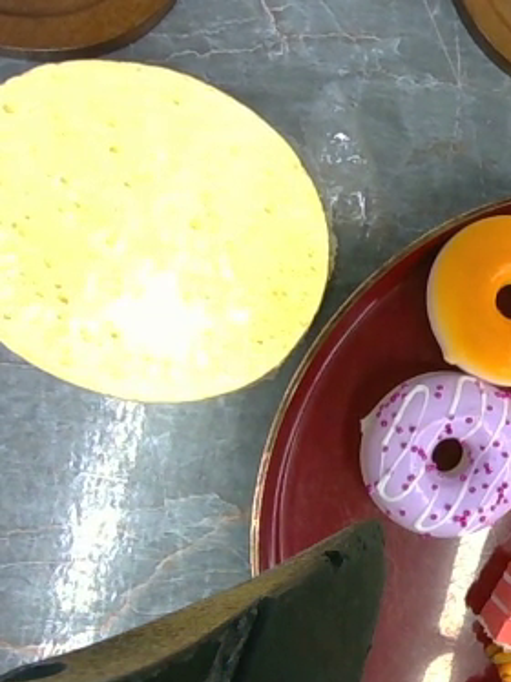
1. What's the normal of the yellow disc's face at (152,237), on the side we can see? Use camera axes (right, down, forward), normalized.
(0.02, 0.04, -1.00)
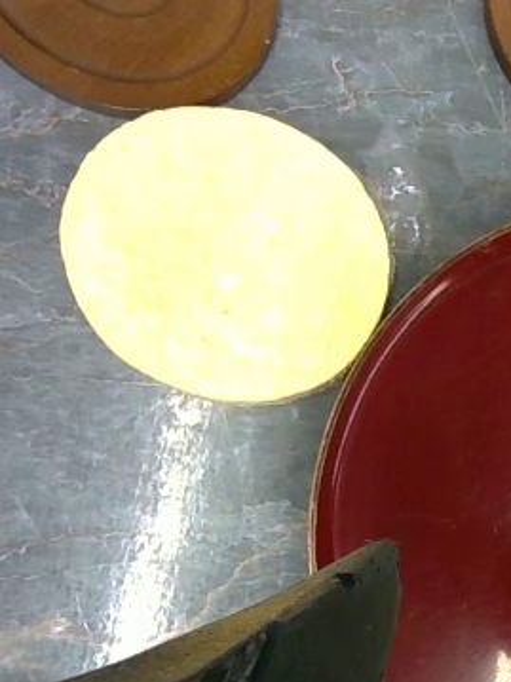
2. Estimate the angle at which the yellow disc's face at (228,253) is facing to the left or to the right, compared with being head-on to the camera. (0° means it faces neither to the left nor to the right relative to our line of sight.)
to the left by 3°
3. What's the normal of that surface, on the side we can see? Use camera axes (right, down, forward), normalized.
(-0.03, -0.09, -1.00)
